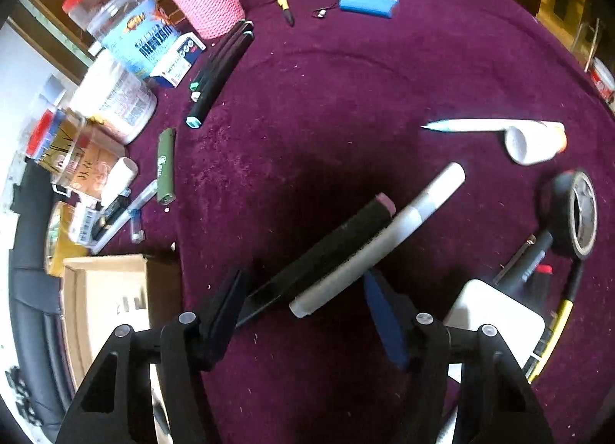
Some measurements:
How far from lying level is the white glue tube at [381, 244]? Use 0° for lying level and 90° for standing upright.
0°

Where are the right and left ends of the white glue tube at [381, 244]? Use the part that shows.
[461, 166] and [293, 313]

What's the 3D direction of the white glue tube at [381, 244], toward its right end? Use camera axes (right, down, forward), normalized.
(0.77, -0.63, -0.03)

